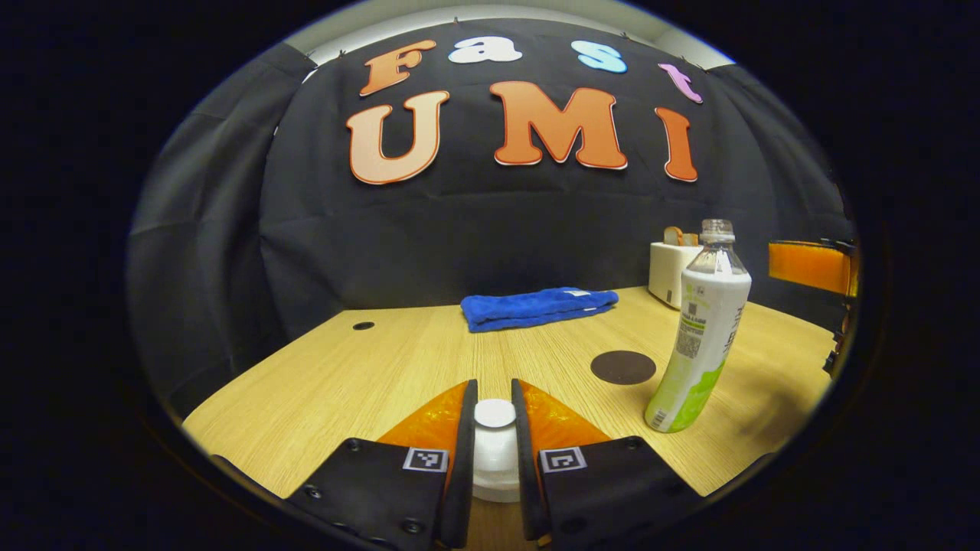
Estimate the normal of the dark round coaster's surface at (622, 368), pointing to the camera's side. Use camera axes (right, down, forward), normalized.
x=-0.12, y=-0.98, z=-0.16

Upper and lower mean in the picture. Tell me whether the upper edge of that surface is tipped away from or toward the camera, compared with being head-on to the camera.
away

